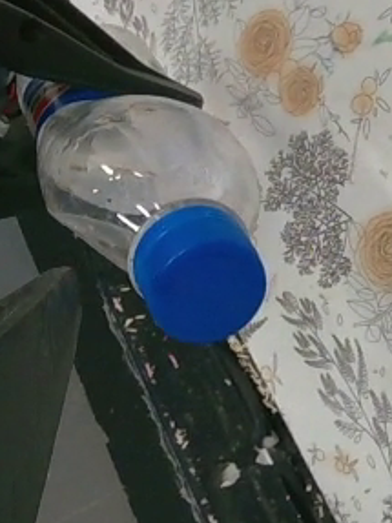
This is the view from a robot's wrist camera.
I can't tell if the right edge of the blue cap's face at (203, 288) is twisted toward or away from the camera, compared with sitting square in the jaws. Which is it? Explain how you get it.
Normal (right, down, forward): x=0.18, y=0.42, z=-0.89
Line between the fingertips: x=1.00, y=0.01, z=-0.08
Result: away from the camera
